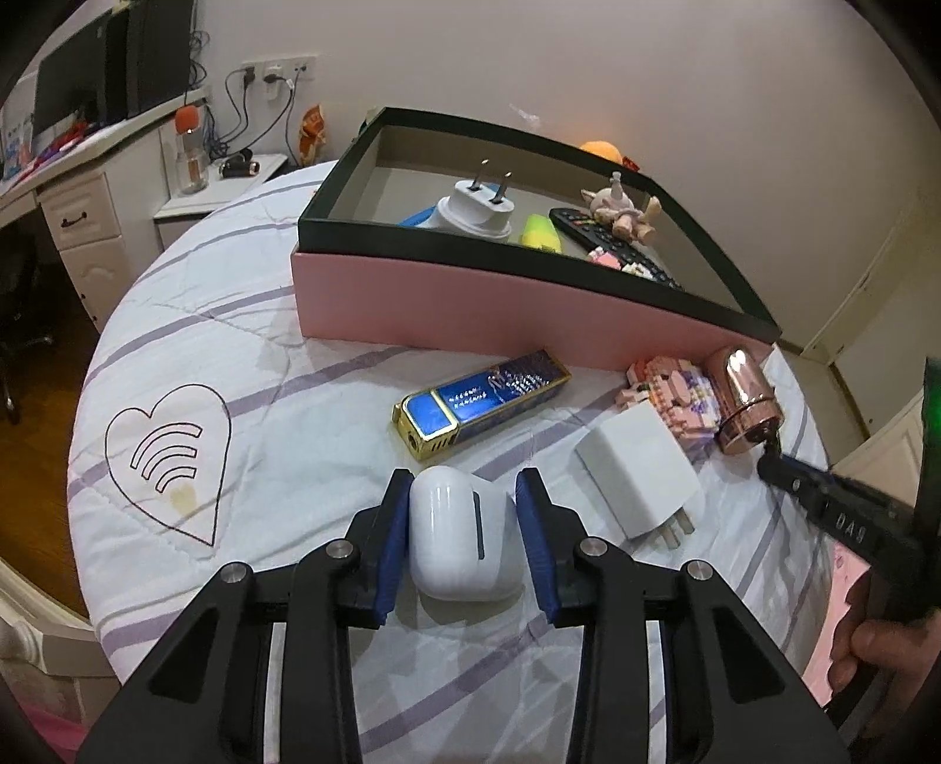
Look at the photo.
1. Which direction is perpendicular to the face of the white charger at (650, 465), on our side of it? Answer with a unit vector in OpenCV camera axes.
[0.23, -0.54, -0.81]
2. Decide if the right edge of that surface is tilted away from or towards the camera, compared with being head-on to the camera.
away from the camera
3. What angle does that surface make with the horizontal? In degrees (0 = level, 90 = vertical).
4°
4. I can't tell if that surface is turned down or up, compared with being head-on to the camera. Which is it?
up
